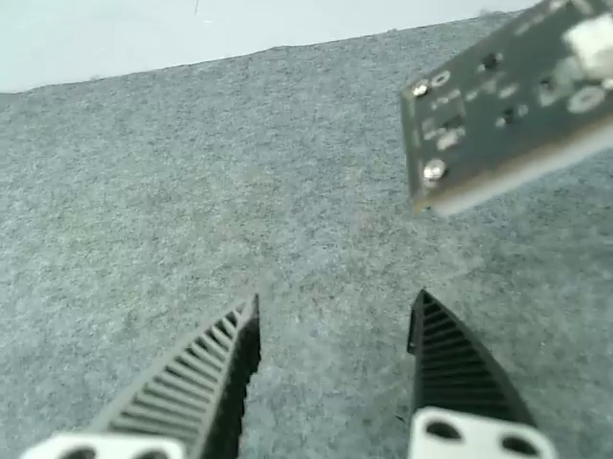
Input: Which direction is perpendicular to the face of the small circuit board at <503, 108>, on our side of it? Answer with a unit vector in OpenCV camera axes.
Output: x=-0.70, y=-0.47, z=-0.54
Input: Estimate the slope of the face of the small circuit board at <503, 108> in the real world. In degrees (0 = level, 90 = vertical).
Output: 32 degrees
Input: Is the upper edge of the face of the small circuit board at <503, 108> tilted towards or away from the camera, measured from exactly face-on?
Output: away from the camera
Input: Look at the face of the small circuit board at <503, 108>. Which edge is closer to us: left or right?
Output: the right edge
